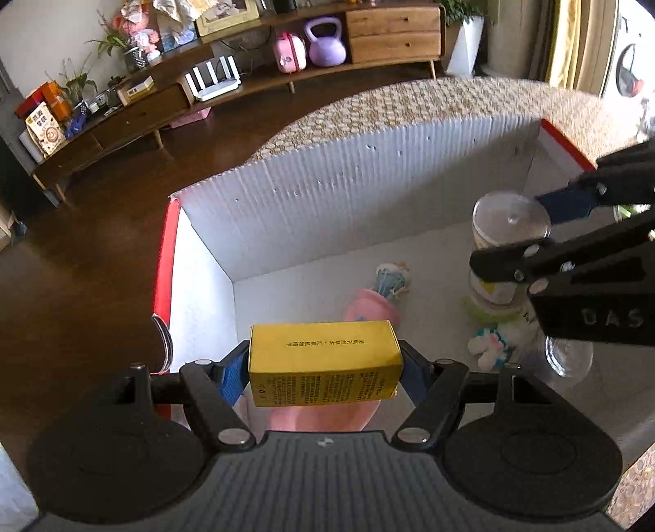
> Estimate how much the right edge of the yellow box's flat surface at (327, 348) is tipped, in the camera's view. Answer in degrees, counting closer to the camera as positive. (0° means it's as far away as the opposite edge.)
-5
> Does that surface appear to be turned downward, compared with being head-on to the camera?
No
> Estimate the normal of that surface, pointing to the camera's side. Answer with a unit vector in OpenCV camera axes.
x=0.06, y=-0.80, z=-0.59
